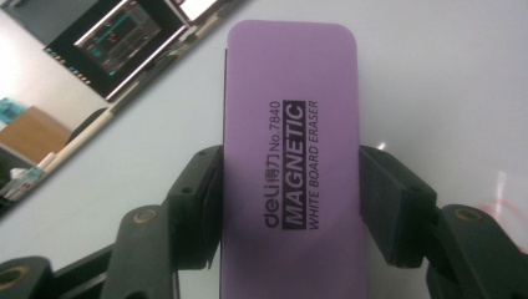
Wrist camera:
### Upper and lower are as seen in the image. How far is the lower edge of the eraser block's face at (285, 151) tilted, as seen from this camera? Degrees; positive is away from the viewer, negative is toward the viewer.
-6

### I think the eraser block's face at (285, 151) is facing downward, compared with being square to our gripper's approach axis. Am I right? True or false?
false

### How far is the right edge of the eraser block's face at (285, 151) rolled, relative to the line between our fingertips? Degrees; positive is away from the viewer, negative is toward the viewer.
2

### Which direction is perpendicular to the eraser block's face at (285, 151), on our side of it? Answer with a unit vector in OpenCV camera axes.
(0.04, -0.12, -0.99)

